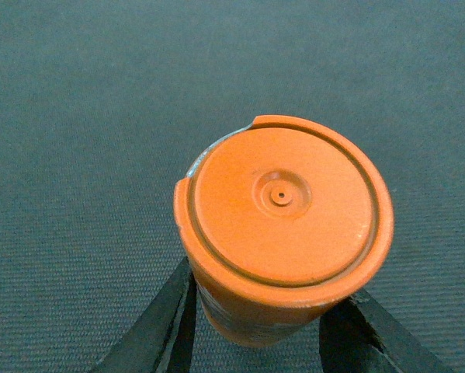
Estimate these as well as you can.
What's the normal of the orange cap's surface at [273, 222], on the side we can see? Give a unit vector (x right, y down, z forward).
[0.02, -0.45, -0.89]
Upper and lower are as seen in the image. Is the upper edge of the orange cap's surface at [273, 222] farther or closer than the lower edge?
farther
